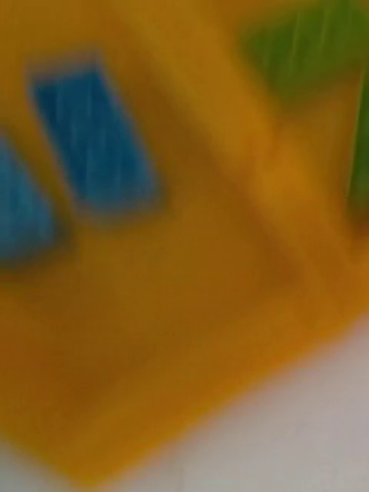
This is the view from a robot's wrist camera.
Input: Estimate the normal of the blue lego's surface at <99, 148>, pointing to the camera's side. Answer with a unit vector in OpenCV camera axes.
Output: x=-0.30, y=-0.34, z=-0.89
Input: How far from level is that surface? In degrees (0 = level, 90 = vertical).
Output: 3°.
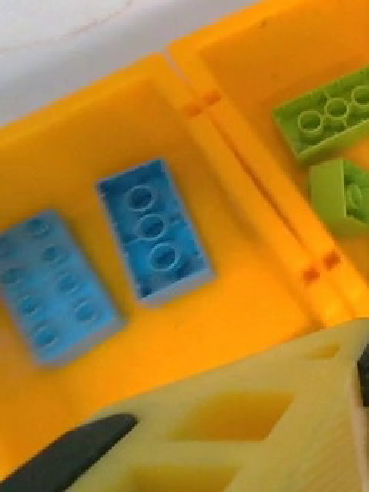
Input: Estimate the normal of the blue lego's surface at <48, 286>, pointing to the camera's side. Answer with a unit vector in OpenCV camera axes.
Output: x=-0.17, y=-0.27, z=-0.95
